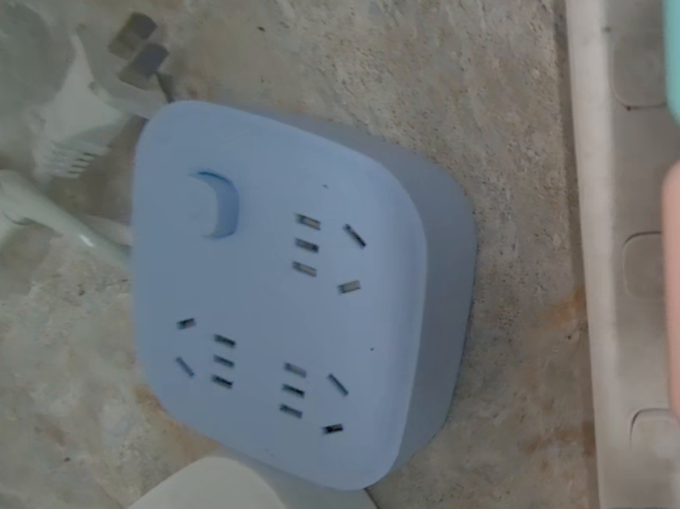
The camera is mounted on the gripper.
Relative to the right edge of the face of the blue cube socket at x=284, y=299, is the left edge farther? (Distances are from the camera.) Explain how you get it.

Normal (right, down, forward): x=-0.66, y=0.16, z=-0.74
Result: yes

